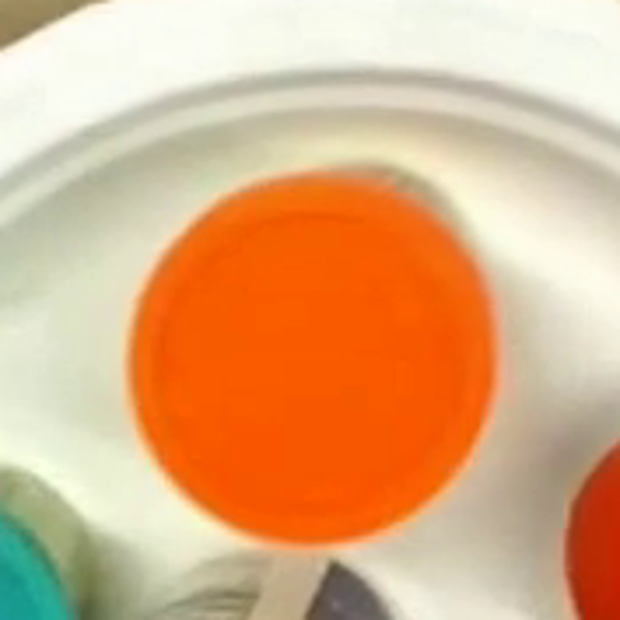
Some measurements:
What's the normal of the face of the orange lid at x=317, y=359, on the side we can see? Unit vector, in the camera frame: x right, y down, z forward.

x=-0.19, y=0.22, z=-0.96

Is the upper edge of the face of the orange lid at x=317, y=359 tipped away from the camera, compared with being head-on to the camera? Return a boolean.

false

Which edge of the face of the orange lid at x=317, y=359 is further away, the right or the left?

the left edge

